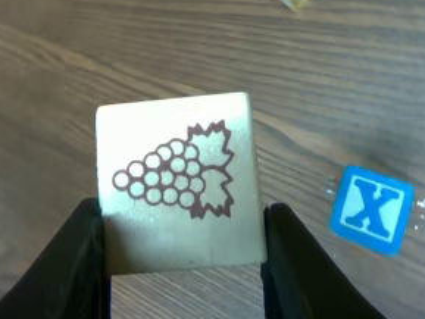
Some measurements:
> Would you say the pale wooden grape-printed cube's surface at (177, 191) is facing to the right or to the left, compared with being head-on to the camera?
Left
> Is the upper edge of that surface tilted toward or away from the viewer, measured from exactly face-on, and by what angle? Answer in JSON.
{"direction": "toward", "degrees": 8}
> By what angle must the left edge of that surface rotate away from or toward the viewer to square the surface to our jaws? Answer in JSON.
{"turn": "toward", "degrees": 7}
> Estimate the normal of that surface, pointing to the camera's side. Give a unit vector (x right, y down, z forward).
(-0.10, 0.07, -0.99)
